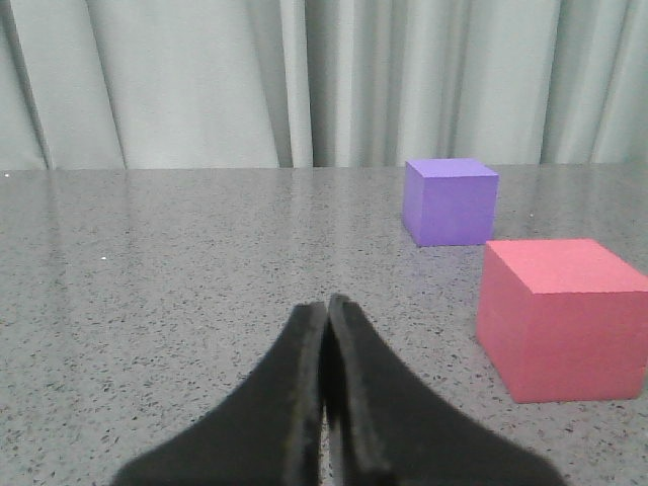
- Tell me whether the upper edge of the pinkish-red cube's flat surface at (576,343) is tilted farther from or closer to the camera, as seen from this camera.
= Closer
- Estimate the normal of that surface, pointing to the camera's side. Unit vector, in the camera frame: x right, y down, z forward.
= (0.02, 0.39, -0.92)
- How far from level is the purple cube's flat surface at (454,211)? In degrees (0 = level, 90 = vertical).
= 90°
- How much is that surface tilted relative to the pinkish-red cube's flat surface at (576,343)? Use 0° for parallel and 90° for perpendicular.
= 3°
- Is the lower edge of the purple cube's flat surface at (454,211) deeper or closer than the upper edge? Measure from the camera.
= Deeper
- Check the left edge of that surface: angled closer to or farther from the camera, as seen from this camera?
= Closer
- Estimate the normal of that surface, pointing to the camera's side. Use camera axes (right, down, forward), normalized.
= (0.07, 0.40, -0.92)
